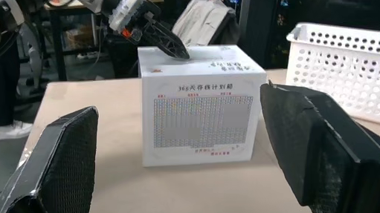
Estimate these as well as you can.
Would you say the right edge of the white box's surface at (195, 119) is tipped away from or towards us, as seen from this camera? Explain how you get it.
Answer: Normal (right, down, forward): x=0.12, y=0.37, z=-0.92
Result: Away
